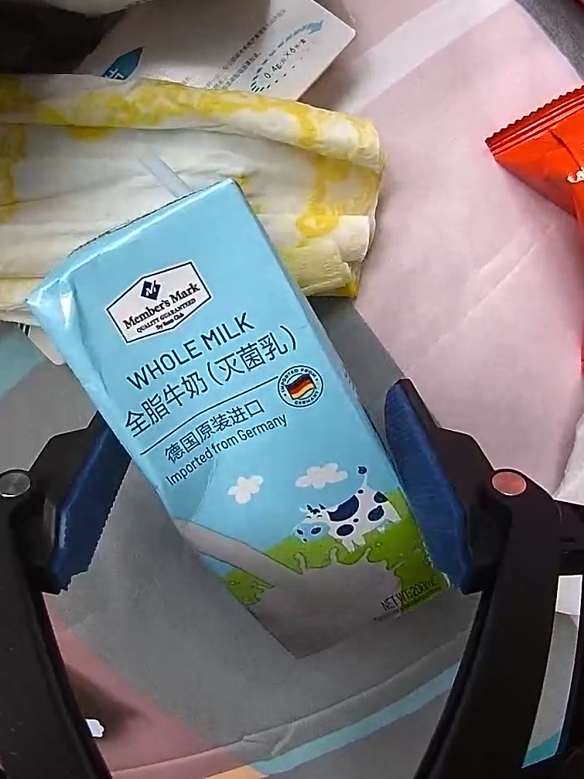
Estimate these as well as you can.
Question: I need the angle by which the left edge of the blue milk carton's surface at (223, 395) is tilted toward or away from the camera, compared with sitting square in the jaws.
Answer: toward by 3 degrees

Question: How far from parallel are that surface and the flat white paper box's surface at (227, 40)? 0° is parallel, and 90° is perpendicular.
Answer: 3 degrees

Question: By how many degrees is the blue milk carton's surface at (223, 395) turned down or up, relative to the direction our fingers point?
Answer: up by 13 degrees

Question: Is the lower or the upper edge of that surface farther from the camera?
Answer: lower

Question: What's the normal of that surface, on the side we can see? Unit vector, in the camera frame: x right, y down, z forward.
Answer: (0.12, 0.27, -0.95)

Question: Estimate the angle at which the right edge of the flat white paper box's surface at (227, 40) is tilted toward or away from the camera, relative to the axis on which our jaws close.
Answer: away by 2 degrees

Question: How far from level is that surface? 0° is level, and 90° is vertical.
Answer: 3 degrees

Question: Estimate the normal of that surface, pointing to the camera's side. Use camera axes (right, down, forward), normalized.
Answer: (0.09, 0.23, -0.97)

